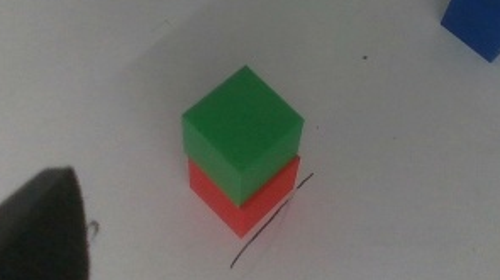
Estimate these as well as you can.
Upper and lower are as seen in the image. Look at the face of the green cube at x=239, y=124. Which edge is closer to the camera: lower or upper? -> lower
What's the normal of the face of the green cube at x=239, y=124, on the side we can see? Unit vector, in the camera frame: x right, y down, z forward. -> x=0.02, y=-0.29, z=-0.96
